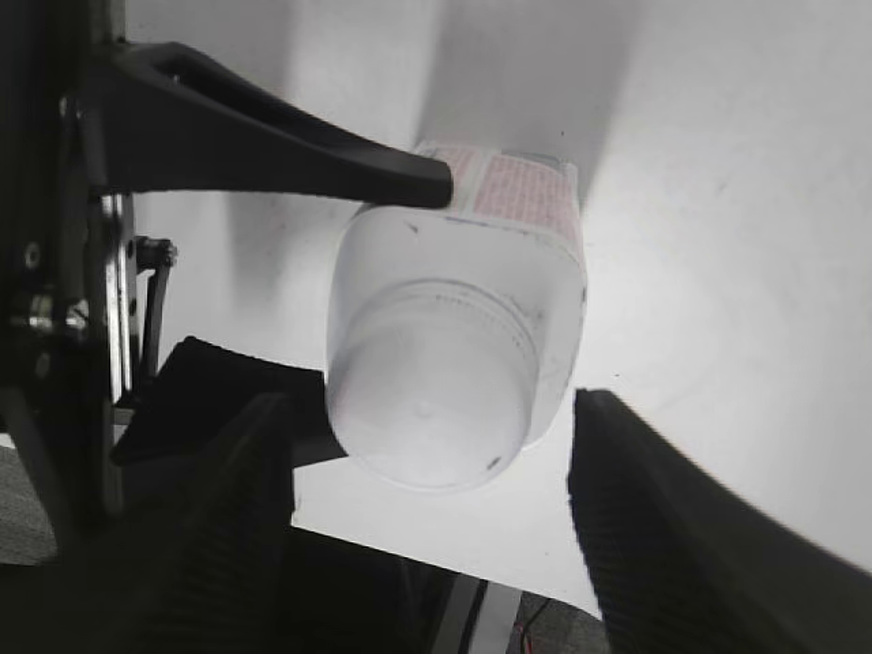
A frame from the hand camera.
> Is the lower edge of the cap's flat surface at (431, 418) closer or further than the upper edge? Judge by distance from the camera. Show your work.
Normal (right, down, forward): x=-0.12, y=0.46, z=-0.88
Result: Further.
